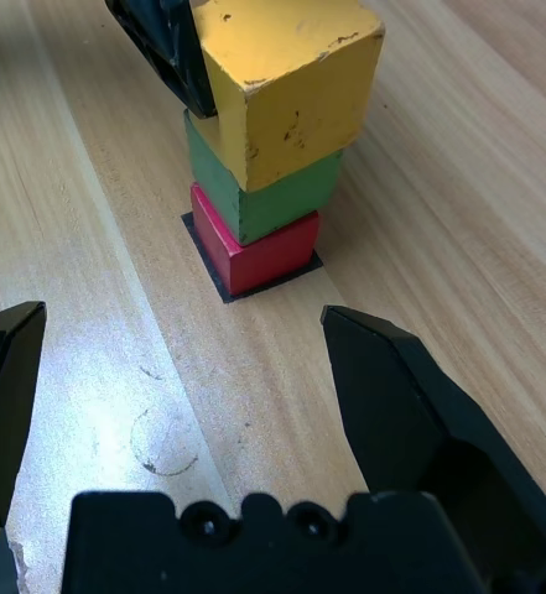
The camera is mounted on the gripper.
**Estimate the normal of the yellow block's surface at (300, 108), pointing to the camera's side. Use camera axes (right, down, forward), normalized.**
[0.50, 0.74, -0.45]

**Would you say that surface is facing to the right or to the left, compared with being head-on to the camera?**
Right.

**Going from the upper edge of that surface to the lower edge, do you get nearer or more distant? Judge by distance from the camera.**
More distant.

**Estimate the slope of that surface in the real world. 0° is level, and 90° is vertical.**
82 degrees.

